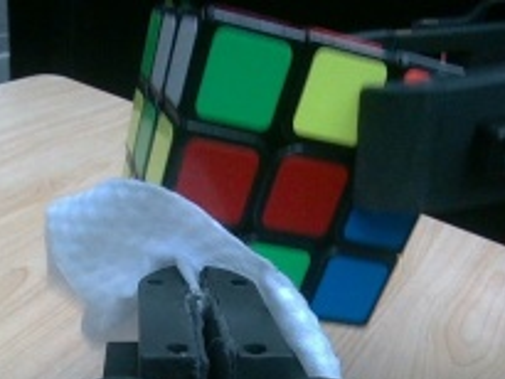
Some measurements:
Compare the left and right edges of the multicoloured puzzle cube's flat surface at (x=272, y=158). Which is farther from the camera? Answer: right
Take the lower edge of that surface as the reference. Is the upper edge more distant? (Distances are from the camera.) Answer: no
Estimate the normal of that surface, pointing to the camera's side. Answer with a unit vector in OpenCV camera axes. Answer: x=0.29, y=0.32, z=-0.90
